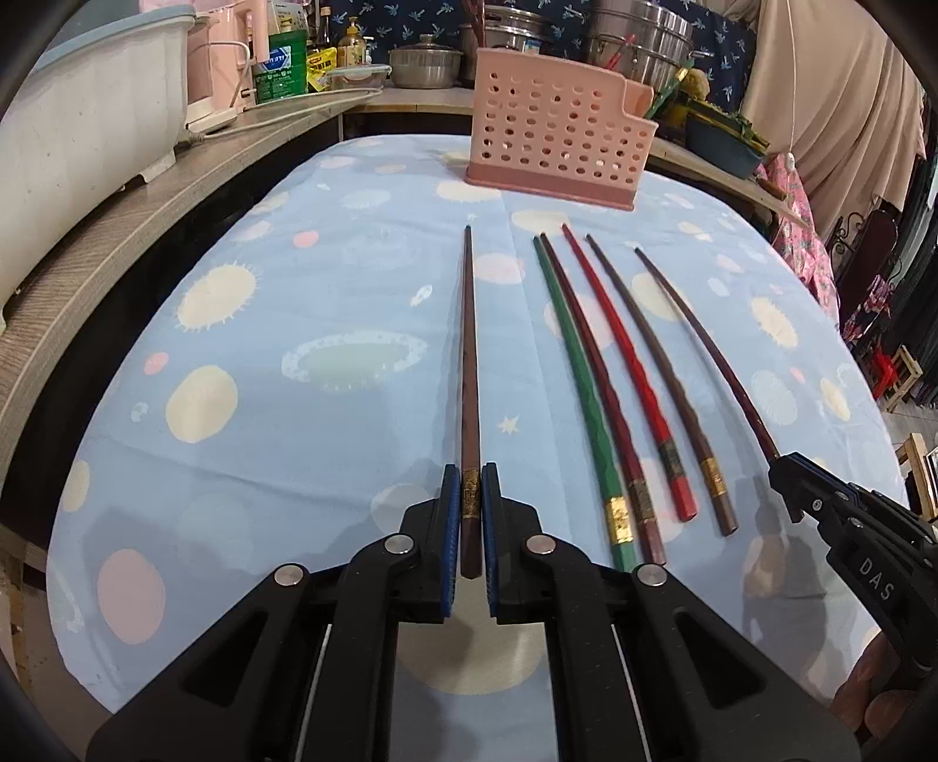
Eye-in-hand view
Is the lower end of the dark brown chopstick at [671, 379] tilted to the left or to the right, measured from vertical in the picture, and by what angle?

Right by 26 degrees

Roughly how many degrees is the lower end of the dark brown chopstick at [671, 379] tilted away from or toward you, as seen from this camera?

Toward by 34 degrees

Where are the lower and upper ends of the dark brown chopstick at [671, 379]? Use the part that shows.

[731, 533] and [586, 235]

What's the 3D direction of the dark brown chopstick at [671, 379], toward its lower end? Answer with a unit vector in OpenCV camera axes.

(0.11, 0.79, -0.60)

